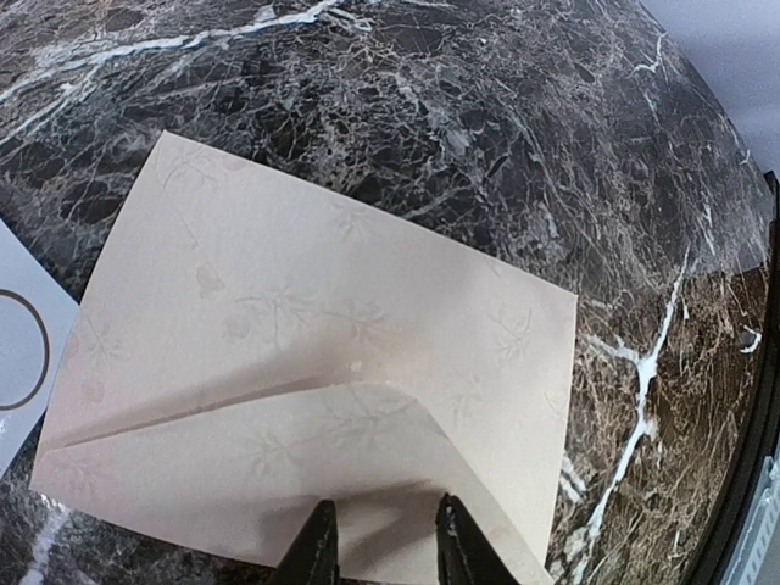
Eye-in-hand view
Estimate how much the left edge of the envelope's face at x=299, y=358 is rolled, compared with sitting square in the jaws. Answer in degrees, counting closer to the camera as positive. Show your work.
Normal (right, down, forward): [0.37, -0.28, -0.89]
Line between the fingertips: [1.00, -0.02, 0.01]
Result: 21
